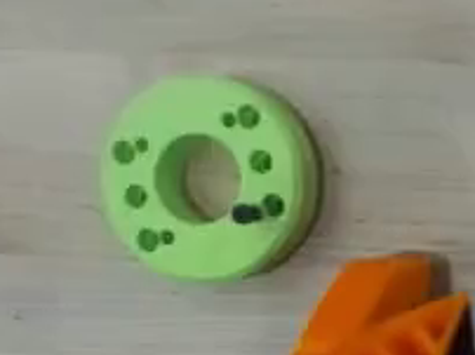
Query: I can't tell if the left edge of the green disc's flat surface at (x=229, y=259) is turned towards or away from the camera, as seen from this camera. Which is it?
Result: away
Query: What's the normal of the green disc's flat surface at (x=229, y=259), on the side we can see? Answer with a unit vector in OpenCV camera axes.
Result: [-0.49, -0.04, -0.87]
